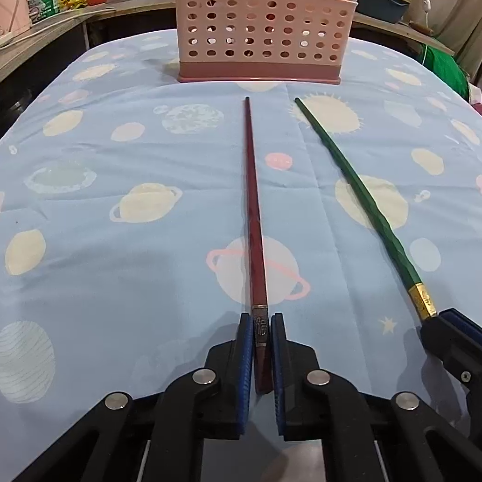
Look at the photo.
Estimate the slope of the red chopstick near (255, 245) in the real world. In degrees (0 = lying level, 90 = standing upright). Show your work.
Ends: lower (264, 393); upper (247, 97)
Axis, upper to lower (right, down, forward): (0.02, 0.82, -0.57)
Up: (0.02, -0.57, -0.82)
Result: 0°
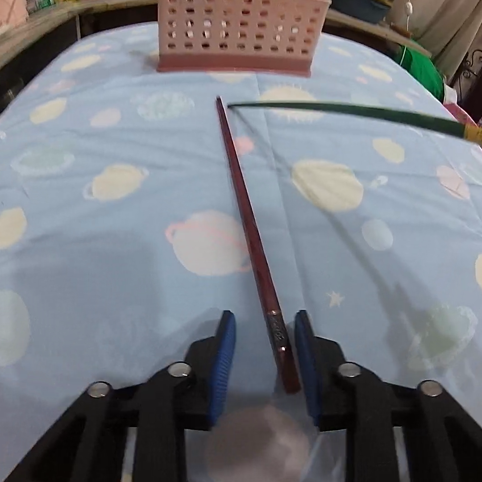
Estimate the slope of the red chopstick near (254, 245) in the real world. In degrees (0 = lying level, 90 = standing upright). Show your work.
Ends: upper (217, 97); lower (294, 393)
Axis, lower to upper (right, down, forward): (-0.19, -0.83, 0.52)
Up: (0.09, -0.52, -0.85)
Result: 1°
